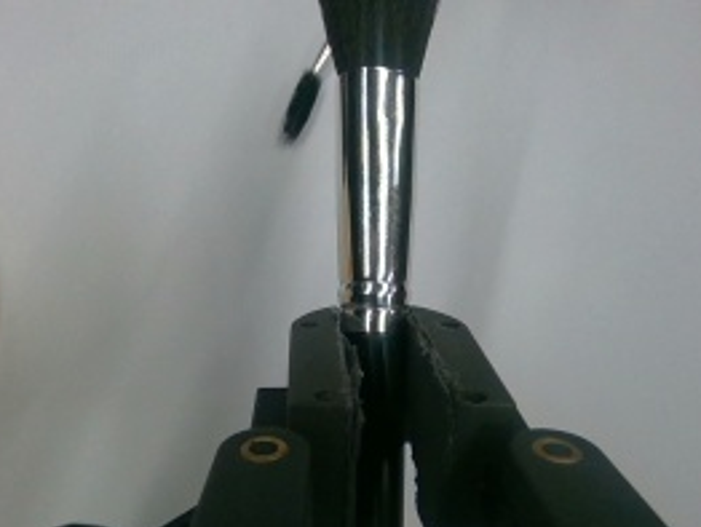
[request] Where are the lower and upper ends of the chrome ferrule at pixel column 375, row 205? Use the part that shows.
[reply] column 369, row 332 and column 381, row 68
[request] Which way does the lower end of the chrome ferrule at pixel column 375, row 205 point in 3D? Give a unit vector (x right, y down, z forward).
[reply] [-0.04, 1.00, -0.06]
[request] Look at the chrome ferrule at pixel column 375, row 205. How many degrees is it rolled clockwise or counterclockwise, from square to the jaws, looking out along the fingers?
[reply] 3° clockwise.
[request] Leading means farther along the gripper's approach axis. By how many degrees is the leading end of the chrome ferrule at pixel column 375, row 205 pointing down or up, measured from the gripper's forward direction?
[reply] 75° up.
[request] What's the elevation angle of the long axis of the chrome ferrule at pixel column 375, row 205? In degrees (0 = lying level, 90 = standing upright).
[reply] 19°.
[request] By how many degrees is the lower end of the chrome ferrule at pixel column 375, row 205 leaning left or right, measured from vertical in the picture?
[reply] 3° left.
